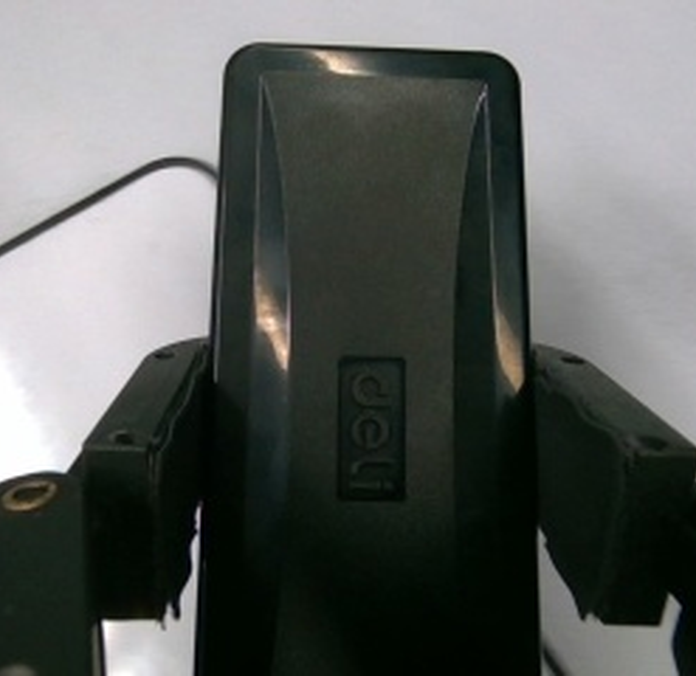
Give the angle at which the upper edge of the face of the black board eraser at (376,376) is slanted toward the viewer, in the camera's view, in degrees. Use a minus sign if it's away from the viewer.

-6

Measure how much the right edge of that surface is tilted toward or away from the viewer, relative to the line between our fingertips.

1 degree toward.

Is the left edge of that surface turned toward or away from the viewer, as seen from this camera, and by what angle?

7 degrees toward.

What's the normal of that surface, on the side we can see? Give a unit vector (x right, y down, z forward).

(0.08, -0.16, -0.98)

